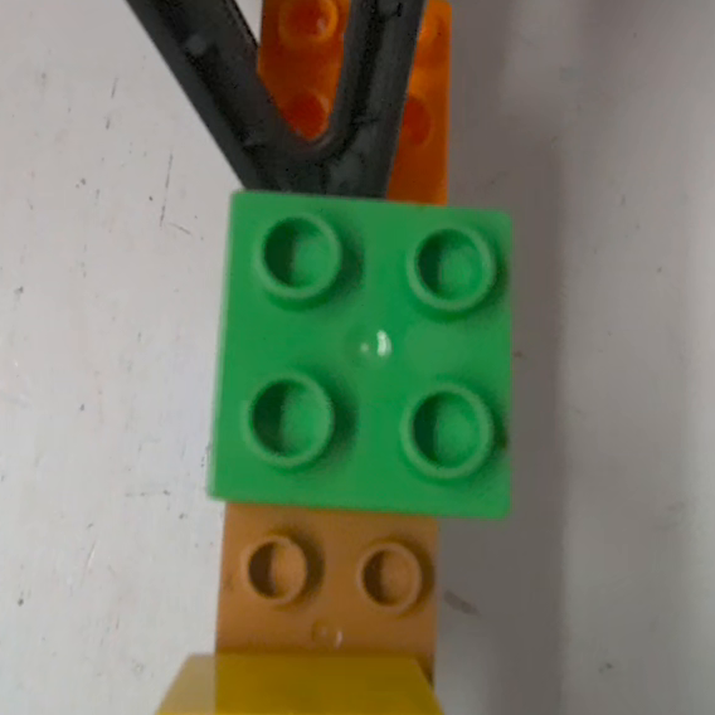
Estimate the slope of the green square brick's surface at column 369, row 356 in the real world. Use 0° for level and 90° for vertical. 4 degrees
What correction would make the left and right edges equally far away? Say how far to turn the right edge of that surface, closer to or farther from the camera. Turn it closer to the camera by 4 degrees
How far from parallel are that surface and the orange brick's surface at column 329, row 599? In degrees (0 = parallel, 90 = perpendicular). 11 degrees
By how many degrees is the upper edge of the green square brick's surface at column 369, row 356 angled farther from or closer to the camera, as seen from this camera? Farther from the camera by 7 degrees
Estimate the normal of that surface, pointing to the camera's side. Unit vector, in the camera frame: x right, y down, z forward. (0.06, -0.12, -0.99)
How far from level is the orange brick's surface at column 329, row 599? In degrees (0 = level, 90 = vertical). 14 degrees
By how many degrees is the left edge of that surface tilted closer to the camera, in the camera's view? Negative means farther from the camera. 1
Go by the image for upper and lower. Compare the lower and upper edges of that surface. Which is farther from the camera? The lower edge
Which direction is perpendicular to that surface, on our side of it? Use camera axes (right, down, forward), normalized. (0.06, 0.08, -1.00)
